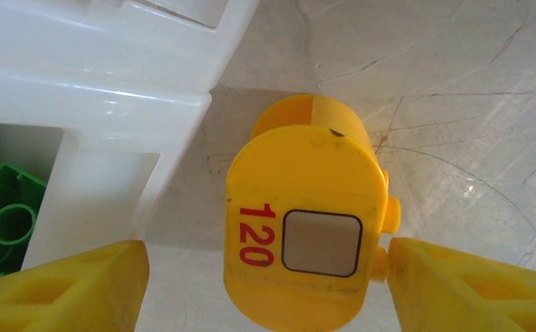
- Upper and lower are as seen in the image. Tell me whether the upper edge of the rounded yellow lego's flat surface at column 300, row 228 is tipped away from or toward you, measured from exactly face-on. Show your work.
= Normal (right, down, forward): [-0.15, 0.42, -0.89]
Result: Toward me
